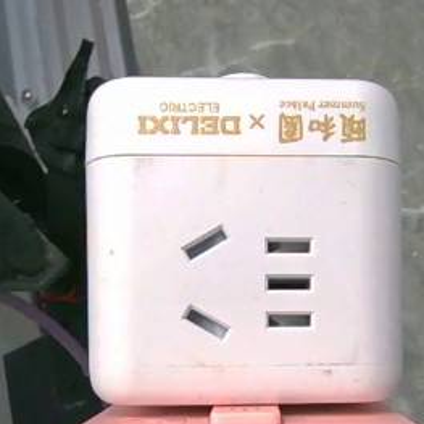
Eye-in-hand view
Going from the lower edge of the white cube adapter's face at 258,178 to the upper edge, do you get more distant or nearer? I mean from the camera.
More distant

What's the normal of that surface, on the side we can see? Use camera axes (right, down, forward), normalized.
[-0.05, -0.22, -0.97]

